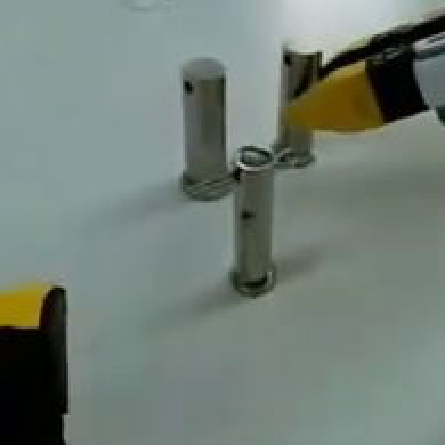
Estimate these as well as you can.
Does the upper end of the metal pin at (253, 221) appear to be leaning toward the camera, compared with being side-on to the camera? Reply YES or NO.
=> YES
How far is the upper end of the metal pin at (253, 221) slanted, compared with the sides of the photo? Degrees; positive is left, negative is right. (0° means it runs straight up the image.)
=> -1
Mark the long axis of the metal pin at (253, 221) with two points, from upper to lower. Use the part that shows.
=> (254, 147) and (252, 295)
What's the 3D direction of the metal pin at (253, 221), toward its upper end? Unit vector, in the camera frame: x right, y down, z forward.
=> [-0.03, -0.71, -0.70]
